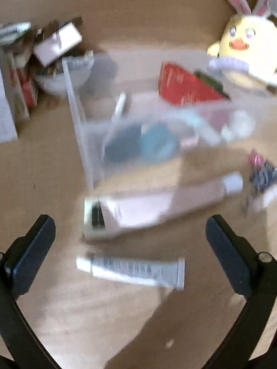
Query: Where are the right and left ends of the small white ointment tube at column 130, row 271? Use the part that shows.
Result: column 184, row 276 and column 76, row 261
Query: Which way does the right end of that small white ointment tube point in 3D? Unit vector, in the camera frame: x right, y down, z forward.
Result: [0.99, 0.13, 0.00]
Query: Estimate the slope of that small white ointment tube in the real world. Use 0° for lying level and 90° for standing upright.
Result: 1 degree
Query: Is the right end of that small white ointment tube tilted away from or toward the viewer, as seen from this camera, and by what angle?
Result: Away from the viewer by 1 degree
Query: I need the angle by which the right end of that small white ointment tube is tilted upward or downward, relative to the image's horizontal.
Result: Downward by 8 degrees
